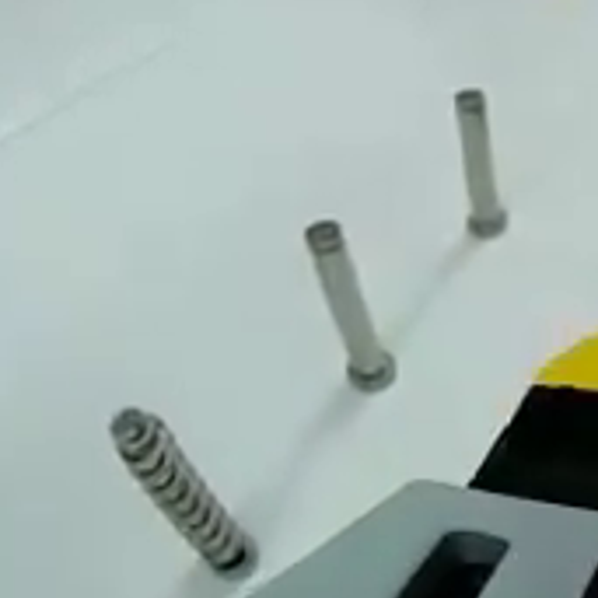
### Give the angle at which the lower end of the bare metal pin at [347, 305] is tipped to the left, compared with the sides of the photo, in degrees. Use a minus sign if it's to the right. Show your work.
Ends: lower [379, 388]; upper [320, 221]
Result: -20

